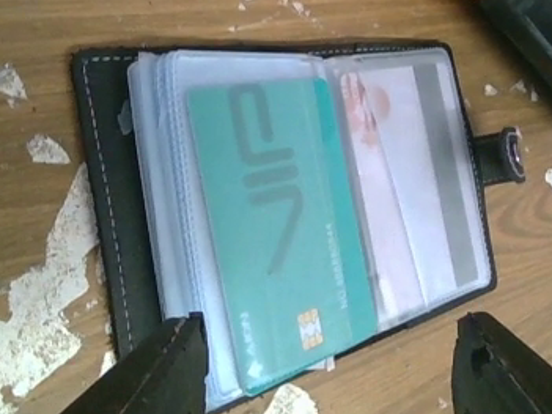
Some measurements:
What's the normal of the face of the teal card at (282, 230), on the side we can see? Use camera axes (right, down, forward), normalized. [0.61, -0.11, -0.78]
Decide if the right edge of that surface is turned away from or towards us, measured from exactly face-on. away from us
